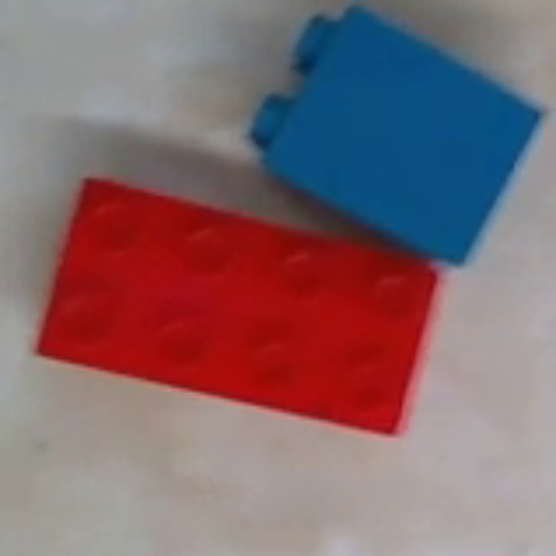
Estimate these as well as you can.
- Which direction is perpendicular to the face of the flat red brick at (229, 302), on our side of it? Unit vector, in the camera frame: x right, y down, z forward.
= [0.01, 0.04, -1.00]
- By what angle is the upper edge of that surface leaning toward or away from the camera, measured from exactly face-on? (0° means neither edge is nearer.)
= 3 deg toward the camera.
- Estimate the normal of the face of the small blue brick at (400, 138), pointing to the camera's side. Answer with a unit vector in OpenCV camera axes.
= [-0.02, 0.02, -1.00]
